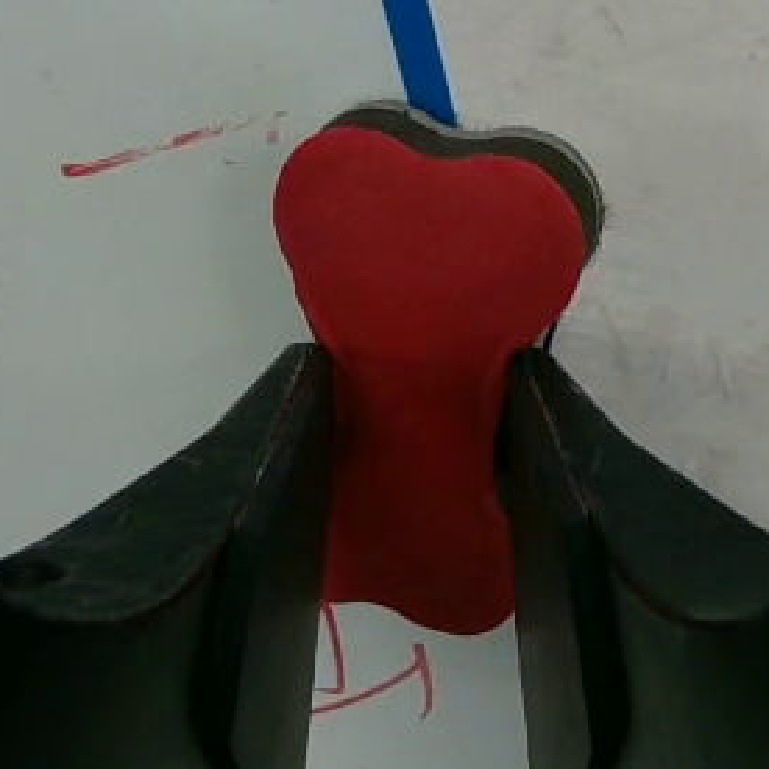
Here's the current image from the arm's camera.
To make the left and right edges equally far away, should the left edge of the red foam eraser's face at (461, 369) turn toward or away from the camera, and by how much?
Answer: Turn it toward the camera by 7°.
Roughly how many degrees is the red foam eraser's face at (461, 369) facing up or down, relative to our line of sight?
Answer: Down by 25°.
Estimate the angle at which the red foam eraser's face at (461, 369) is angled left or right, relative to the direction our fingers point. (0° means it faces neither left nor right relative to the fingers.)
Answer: Left by 10°.
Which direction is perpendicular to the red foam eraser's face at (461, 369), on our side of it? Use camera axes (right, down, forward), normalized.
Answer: x=-0.18, y=0.44, z=-0.88
